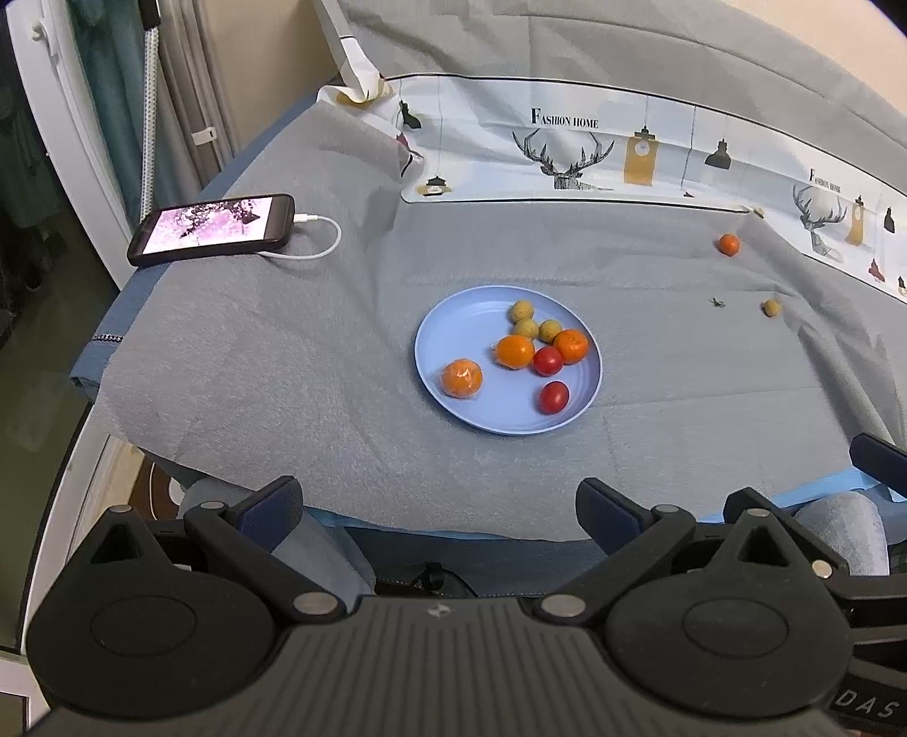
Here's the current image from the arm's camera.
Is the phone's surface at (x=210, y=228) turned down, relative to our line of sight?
Nope
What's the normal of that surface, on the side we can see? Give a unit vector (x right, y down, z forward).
[0.18, -0.55, -0.82]
